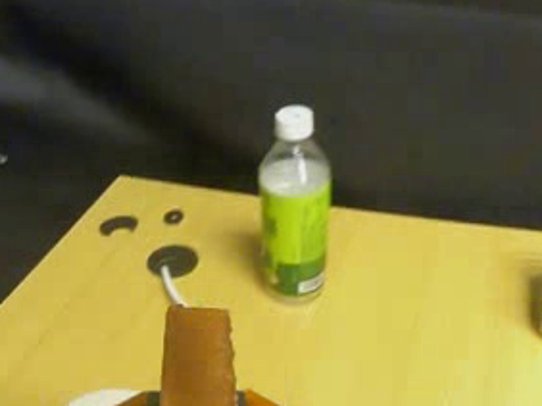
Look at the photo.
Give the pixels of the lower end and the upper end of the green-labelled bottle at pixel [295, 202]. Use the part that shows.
[295, 299] and [293, 106]
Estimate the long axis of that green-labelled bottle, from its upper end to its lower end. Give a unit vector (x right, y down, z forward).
[0.02, 0.92, 0.39]
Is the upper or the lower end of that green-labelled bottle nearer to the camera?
Upper
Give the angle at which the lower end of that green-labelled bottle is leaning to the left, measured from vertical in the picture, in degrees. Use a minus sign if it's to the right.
-1
